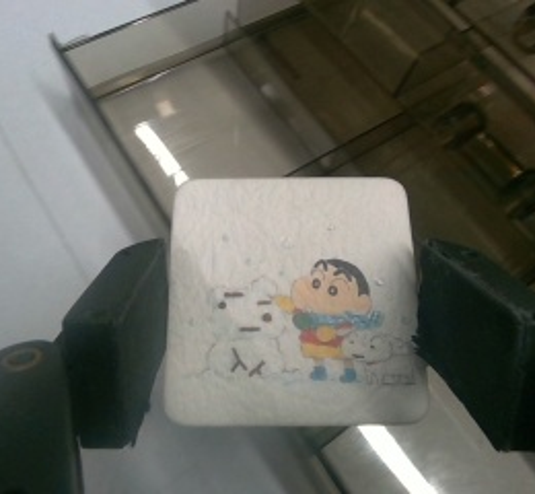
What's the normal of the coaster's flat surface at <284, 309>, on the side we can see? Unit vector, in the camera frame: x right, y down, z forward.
(0.01, -0.33, -0.94)
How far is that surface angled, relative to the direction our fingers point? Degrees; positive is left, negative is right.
2
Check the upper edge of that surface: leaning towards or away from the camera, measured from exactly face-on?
away from the camera
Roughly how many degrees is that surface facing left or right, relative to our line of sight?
3° right
